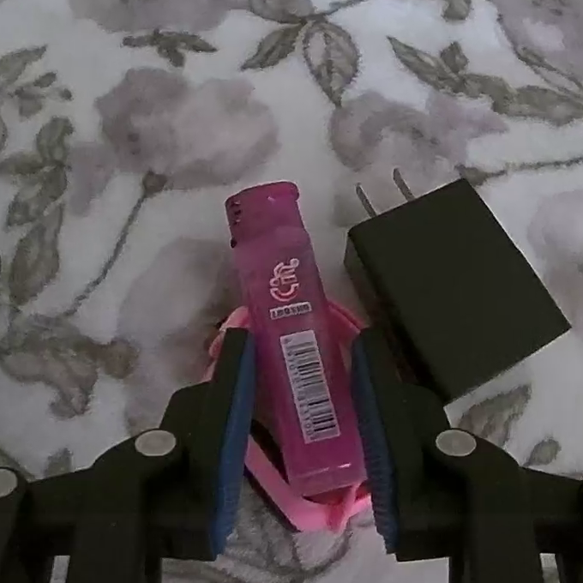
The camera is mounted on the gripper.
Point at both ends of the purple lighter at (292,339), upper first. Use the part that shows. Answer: (261,184) and (325,493)
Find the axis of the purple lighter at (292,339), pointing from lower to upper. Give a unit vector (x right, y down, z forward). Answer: [-0.19, -0.95, 0.25]
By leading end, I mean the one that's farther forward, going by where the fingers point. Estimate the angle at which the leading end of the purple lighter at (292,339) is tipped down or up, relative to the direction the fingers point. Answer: 51 degrees up
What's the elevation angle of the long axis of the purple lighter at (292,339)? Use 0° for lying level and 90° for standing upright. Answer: 1 degree
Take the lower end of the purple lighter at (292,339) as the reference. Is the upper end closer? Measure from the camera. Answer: no
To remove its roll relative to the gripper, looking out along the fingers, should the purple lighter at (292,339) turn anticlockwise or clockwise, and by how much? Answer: turn it 15 degrees clockwise
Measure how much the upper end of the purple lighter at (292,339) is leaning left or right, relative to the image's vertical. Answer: 12 degrees left
